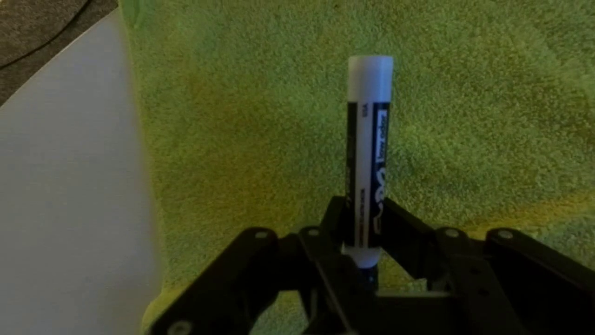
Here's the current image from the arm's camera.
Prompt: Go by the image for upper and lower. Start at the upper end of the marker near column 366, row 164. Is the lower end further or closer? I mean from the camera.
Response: Further.

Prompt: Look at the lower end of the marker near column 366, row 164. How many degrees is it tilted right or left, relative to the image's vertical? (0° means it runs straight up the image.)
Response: Left by 2 deg.

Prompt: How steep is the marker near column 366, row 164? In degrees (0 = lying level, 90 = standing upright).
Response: 9 deg.

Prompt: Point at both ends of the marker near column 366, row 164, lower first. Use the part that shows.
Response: column 362, row 270 and column 369, row 55

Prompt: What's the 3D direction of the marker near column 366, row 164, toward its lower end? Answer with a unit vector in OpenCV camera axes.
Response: x=0.02, y=0.97, z=0.24

